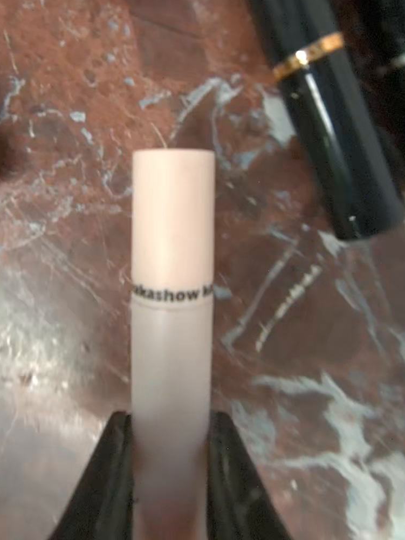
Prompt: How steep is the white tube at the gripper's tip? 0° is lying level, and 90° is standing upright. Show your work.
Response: Ends: lower 168,538; upper 170,149
Axis, upper to lower (right, down, forward): [-0.02, 0.97, 0.23]
Up: [0.12, 0.22, -0.97]
Result: 1°

